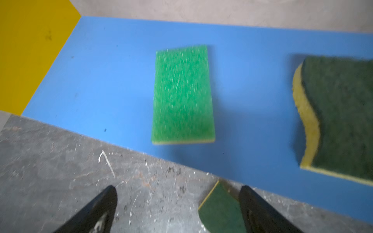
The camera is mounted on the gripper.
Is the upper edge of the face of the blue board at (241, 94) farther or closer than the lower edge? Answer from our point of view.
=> farther
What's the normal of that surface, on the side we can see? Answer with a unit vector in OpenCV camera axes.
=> (-0.08, -0.32, -0.94)
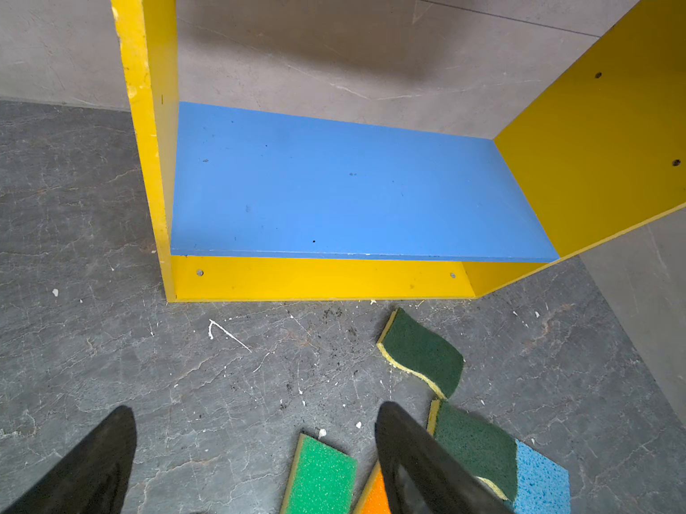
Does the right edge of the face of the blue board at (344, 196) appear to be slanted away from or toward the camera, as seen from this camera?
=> away from the camera
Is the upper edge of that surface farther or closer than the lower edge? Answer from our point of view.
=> farther
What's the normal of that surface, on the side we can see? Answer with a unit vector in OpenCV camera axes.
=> (0.42, -0.46, -0.78)
